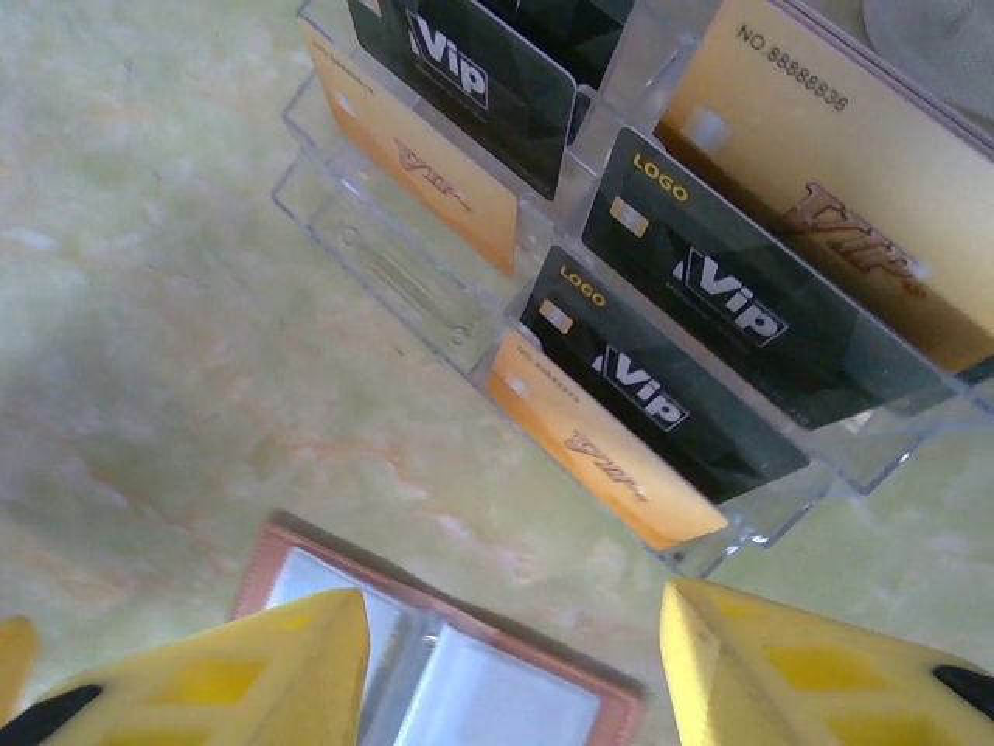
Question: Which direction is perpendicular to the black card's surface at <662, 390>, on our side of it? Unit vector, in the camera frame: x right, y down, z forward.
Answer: (-0.66, 0.62, -0.43)

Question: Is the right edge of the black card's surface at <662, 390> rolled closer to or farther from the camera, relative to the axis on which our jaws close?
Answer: closer to the camera

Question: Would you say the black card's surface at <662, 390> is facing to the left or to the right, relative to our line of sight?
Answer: to the left

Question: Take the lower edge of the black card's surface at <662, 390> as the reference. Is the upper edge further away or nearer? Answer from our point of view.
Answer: nearer

